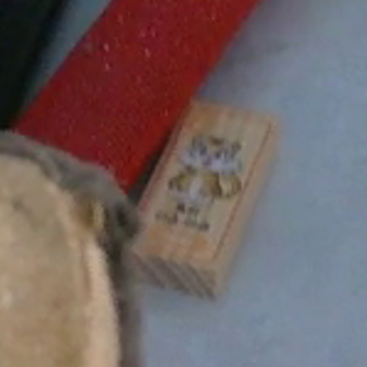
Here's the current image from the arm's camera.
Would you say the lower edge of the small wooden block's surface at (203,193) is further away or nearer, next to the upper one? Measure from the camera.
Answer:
nearer
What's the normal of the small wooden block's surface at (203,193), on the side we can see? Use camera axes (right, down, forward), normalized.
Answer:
x=-0.04, y=-0.66, z=-0.75
